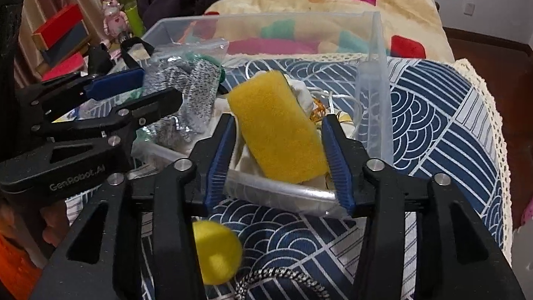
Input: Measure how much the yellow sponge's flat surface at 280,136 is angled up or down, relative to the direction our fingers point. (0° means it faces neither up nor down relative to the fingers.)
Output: 21° up
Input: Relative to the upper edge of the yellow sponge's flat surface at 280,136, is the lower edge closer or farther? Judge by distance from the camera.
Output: farther
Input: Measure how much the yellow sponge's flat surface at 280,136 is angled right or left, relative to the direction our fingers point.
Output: 4° left
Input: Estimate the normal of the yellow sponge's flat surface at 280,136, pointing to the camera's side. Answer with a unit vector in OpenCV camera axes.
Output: (-0.11, 0.25, -0.96)
